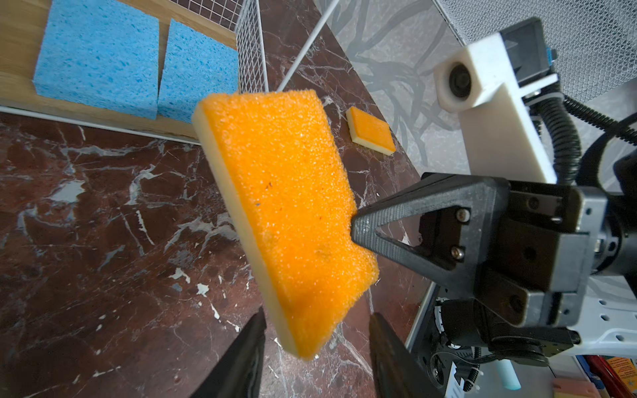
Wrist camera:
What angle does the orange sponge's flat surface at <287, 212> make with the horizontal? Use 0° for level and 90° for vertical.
13 degrees
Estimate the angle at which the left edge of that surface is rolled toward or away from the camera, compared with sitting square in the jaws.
39 degrees toward
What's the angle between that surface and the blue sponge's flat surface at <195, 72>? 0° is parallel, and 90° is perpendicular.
13 degrees
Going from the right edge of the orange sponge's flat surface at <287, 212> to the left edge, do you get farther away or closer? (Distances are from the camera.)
closer
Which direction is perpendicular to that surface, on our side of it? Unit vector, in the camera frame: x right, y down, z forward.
[0.64, -0.18, -0.75]
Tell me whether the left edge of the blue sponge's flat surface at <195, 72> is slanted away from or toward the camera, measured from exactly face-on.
toward
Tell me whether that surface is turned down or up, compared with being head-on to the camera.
up
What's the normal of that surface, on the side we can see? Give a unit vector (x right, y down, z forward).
[0.57, -0.39, -0.73]
